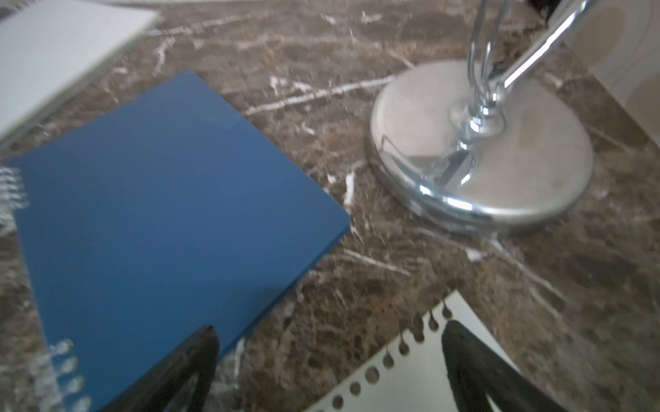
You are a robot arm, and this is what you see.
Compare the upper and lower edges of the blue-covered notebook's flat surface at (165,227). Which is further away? upper
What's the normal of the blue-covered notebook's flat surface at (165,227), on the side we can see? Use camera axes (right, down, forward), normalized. [-0.01, -0.50, -0.87]
